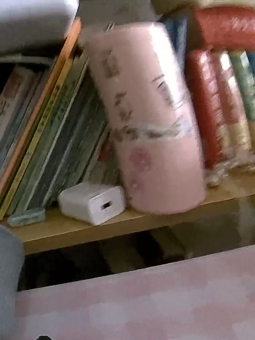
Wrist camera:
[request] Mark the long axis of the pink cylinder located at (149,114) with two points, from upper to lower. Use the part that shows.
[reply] (114,19) and (168,214)
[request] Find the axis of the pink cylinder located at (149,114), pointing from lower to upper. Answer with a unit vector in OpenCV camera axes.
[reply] (-0.18, -0.96, -0.21)
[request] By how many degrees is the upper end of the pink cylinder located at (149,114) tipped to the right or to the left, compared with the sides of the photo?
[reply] to the left by 16 deg
